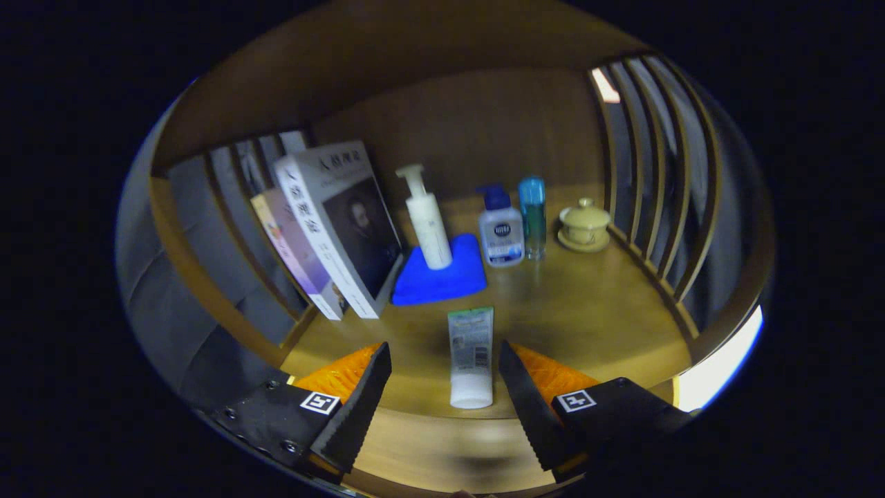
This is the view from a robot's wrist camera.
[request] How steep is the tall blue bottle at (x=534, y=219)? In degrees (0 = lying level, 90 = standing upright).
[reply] 89°
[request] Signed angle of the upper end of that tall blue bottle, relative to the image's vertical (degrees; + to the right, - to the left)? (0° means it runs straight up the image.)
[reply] -5
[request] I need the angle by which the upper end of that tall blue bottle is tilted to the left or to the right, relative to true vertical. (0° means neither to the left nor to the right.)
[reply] 1° left
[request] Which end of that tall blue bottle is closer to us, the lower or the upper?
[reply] Upper
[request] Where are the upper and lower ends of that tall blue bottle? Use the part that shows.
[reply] (x=529, y=176) and (x=536, y=261)
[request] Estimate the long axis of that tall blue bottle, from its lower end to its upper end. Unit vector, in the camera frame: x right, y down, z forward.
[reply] x=-0.26, y=-0.83, z=-0.50
